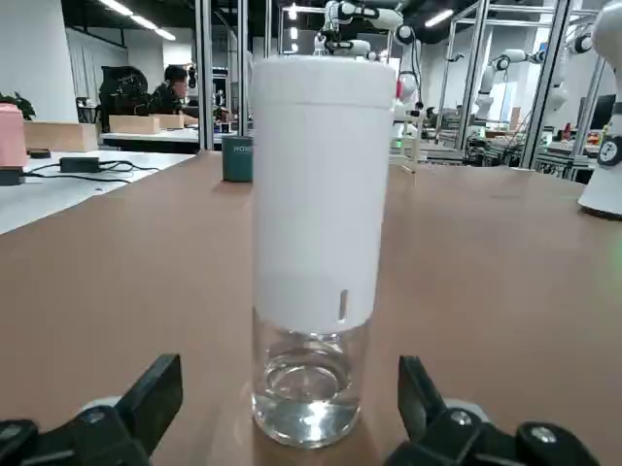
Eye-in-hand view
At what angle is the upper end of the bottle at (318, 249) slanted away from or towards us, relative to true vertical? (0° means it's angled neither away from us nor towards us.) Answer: Towards by 1°.
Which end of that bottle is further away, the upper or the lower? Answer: Lower.
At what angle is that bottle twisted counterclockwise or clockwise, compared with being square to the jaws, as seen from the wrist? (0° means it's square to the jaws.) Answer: CW by 3°.
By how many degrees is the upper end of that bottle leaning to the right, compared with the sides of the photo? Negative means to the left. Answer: 3
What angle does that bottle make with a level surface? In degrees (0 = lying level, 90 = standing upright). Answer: 89°.
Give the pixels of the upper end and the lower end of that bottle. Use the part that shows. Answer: (327, 56) and (308, 448)
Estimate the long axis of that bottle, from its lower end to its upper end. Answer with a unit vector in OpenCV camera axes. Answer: [0.04, -0.94, -0.32]
